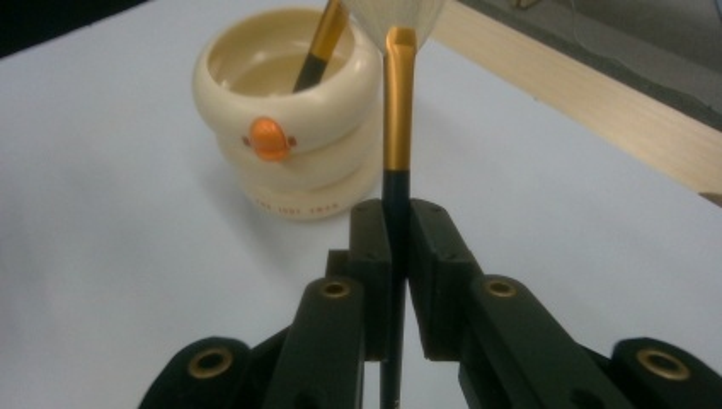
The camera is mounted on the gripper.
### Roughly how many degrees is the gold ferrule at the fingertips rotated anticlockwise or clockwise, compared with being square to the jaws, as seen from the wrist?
0°

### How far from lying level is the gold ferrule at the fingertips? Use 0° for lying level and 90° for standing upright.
41°

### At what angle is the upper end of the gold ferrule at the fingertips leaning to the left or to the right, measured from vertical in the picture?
right by 1°

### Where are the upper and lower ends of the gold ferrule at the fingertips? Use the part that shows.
[400, 27] and [397, 169]

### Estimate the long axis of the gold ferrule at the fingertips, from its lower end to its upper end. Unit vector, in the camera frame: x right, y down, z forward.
[0.01, -0.99, -0.13]

